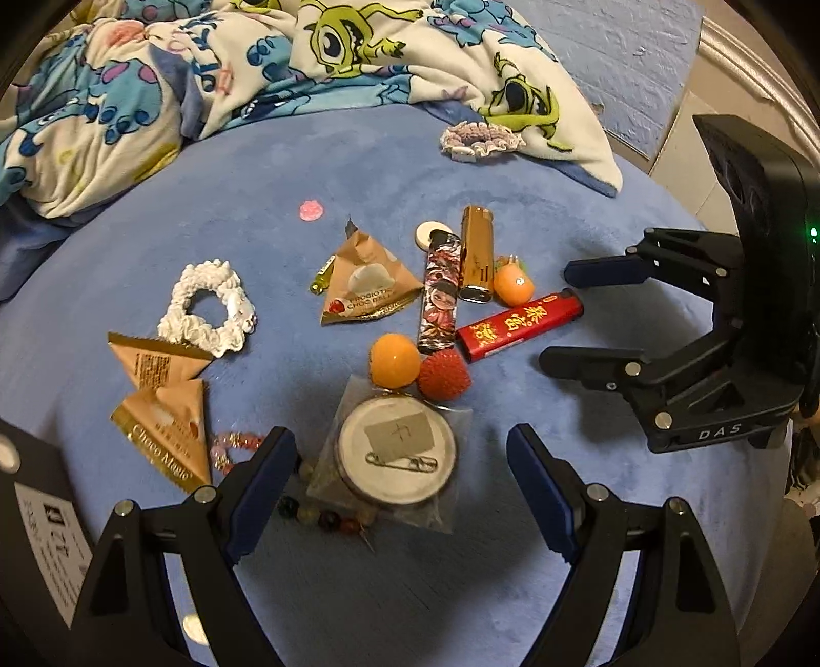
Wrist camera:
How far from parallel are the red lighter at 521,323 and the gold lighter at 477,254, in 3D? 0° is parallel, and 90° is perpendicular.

58°

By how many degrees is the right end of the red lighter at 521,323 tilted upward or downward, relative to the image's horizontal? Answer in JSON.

{"direction": "up", "degrees": 22}

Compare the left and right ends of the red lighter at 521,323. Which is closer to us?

Left

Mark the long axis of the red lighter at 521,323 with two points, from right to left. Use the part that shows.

580,299 and 461,347

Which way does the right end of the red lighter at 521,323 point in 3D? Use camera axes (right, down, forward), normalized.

x=0.93, y=-0.33, z=0.18

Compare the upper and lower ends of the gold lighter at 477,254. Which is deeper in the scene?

Upper

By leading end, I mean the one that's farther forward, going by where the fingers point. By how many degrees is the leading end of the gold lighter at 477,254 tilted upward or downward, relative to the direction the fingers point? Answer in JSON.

{"direction": "up", "degrees": 45}

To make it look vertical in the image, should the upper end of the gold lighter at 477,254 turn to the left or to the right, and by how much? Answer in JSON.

{"turn": "left", "degrees": 2}

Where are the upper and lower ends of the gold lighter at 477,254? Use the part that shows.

478,206 and 476,302

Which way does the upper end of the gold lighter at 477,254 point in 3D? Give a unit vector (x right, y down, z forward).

x=0.16, y=-0.84, z=0.52

